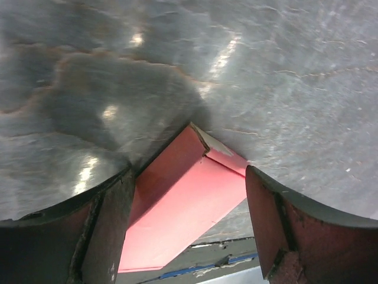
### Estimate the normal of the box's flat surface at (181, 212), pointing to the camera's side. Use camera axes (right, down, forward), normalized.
[0.39, 0.63, -0.67]

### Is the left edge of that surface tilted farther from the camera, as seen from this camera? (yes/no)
no

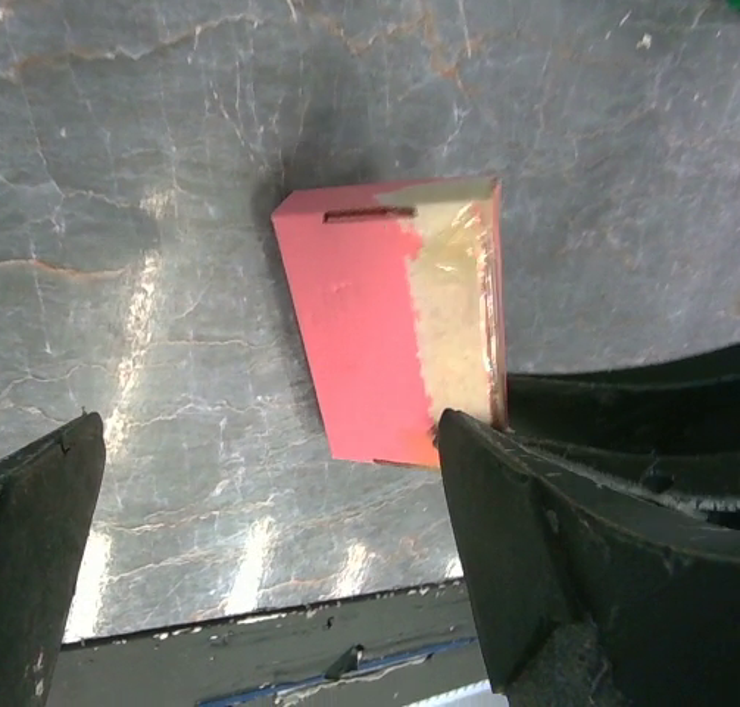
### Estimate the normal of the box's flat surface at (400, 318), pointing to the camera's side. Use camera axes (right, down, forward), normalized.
[-0.31, 0.58, -0.76]

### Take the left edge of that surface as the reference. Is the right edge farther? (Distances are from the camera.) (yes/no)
no

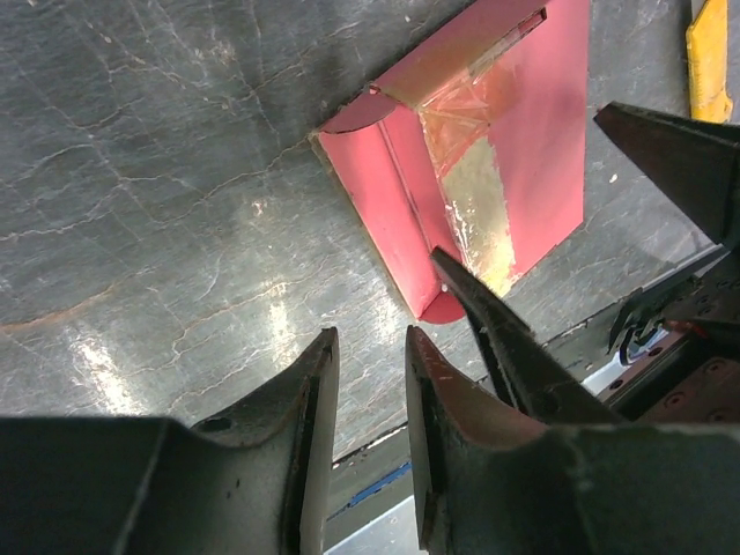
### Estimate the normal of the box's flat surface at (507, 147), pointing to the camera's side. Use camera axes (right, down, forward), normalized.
[0.56, 0.52, -0.65]

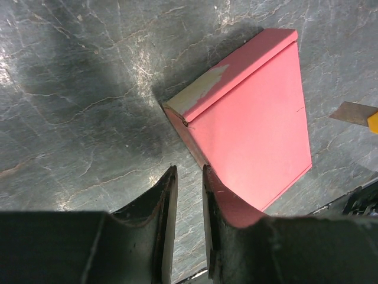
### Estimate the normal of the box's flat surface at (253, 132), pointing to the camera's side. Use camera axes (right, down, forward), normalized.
[0.47, 0.42, -0.78]

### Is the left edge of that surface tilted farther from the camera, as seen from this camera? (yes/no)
no

